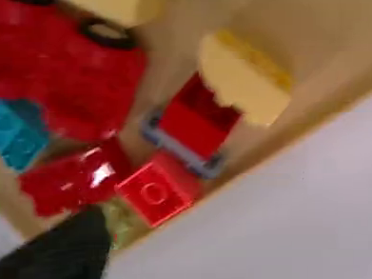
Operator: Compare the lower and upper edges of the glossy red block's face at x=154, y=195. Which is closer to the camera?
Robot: upper
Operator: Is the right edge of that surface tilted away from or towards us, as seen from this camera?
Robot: towards
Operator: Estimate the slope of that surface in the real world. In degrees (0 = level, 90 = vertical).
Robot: 5 degrees
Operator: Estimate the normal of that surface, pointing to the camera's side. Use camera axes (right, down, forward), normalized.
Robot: x=-0.29, y=0.40, z=-0.87
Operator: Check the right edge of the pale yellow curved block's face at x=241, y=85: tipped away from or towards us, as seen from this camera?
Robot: towards
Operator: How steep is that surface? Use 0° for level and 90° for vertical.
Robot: 2 degrees
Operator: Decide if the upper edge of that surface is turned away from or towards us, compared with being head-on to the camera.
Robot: towards
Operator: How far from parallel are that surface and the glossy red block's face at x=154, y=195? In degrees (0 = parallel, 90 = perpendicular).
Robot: 3 degrees
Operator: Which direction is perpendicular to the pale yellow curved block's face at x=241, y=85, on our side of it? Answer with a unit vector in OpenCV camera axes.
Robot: x=-0.33, y=0.42, z=-0.84
